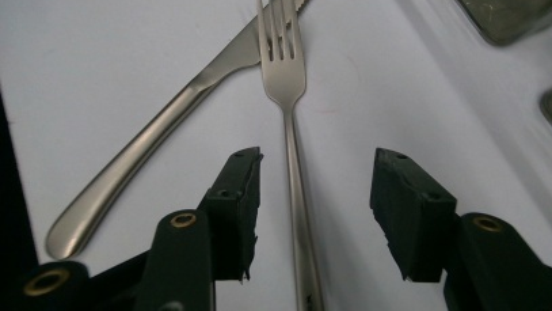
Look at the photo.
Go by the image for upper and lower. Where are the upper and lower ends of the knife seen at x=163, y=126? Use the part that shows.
x=262, y=25 and x=41, y=251
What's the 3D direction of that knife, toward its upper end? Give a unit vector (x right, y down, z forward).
x=0.65, y=-0.75, z=0.14
